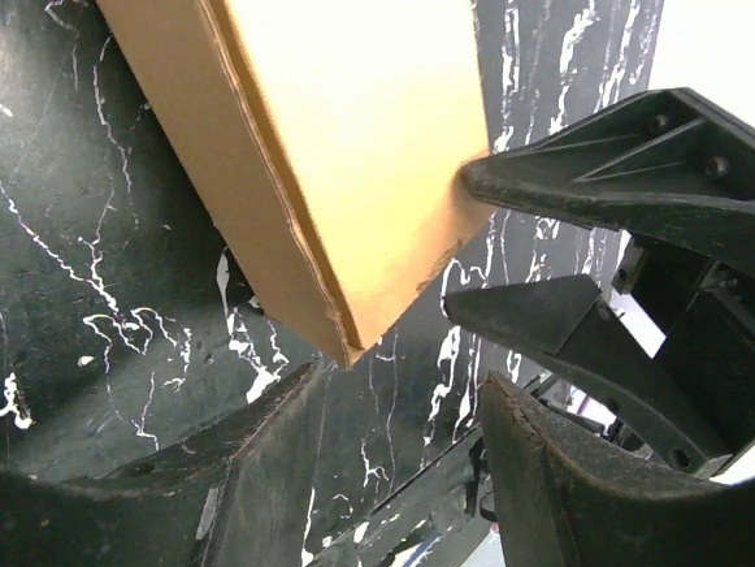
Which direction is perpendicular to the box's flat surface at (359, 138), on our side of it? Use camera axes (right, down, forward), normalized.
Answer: x=0.77, y=0.19, z=-0.61
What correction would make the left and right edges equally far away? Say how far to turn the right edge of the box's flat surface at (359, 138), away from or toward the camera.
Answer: turn it 48 degrees toward the camera
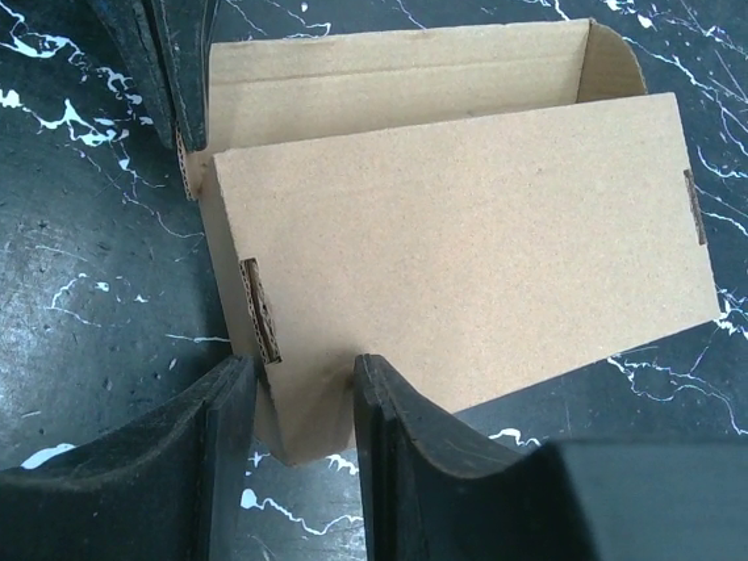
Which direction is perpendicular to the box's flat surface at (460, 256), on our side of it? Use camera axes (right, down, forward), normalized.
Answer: x=0.40, y=-0.07, z=-0.91
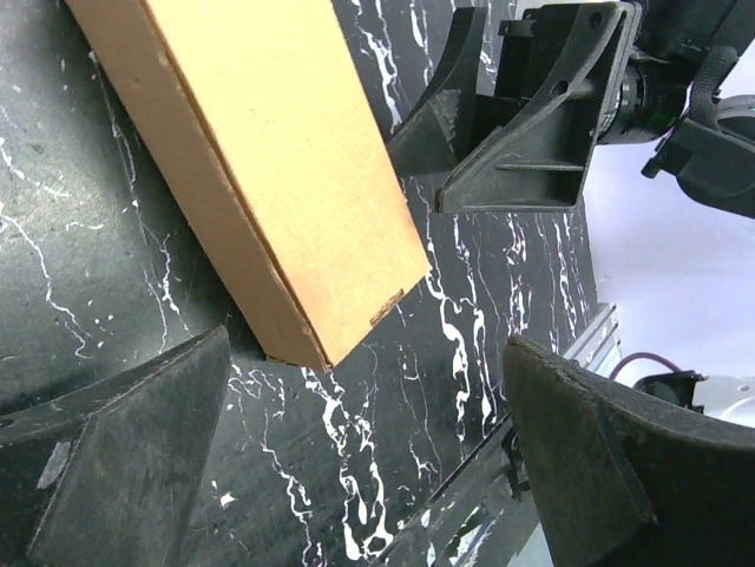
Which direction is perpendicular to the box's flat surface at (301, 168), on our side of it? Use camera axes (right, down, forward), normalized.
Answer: x=0.74, y=-0.05, z=-0.67
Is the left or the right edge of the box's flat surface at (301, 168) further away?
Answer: the right edge
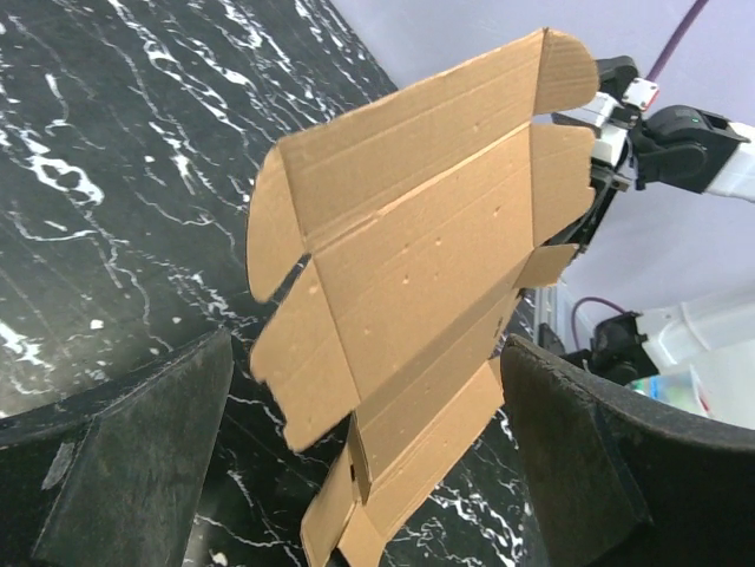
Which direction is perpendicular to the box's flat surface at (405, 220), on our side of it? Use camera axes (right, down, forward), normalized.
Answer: x=0.73, y=0.30, z=-0.61
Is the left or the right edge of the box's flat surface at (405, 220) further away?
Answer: the right edge
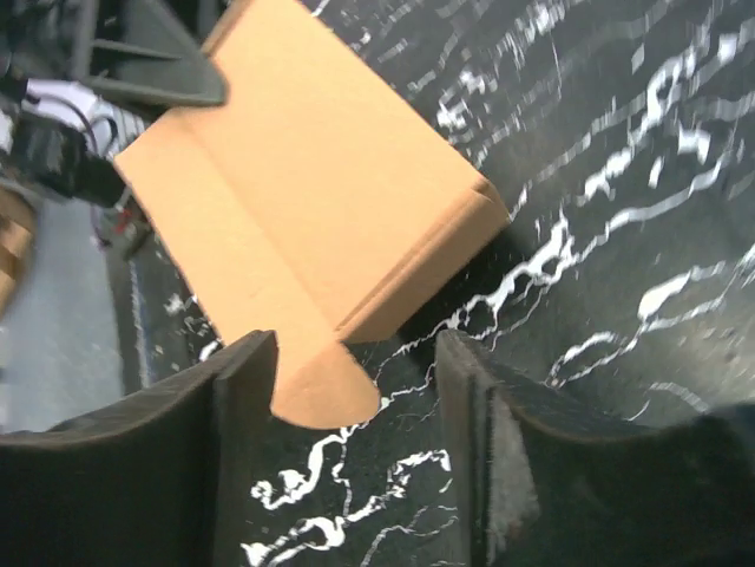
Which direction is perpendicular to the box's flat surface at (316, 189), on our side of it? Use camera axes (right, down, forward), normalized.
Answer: x=-0.42, y=-0.11, z=-0.90
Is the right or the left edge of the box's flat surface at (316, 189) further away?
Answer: the left edge
